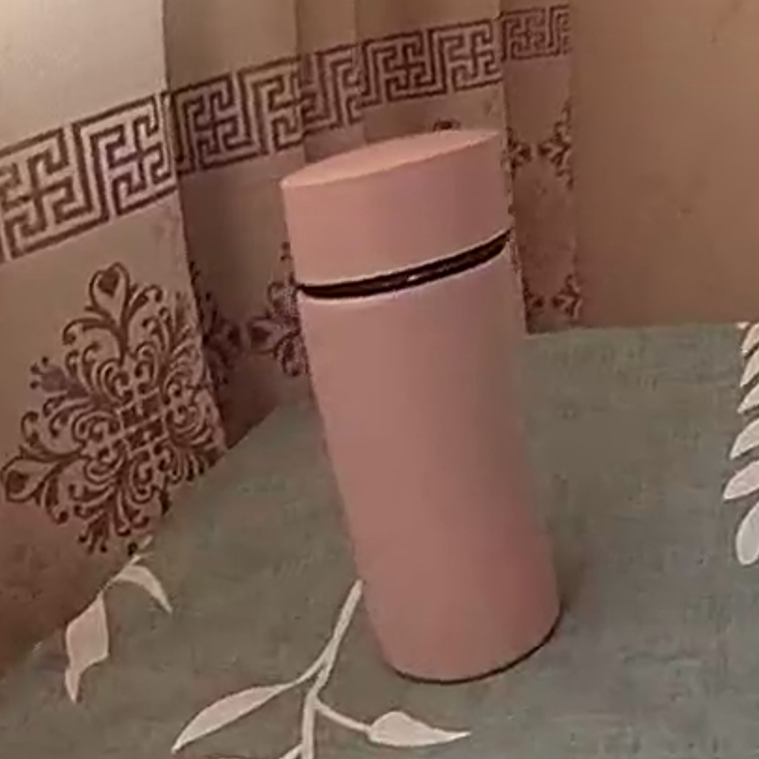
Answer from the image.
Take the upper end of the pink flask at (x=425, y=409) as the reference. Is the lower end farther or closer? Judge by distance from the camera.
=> Farther.
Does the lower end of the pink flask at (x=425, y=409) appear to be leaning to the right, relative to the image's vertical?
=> Yes.
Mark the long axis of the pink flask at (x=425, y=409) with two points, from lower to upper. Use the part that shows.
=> (x=475, y=679) and (x=396, y=138)
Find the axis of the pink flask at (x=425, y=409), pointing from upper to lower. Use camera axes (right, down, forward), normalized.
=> x=0.18, y=0.93, z=0.32
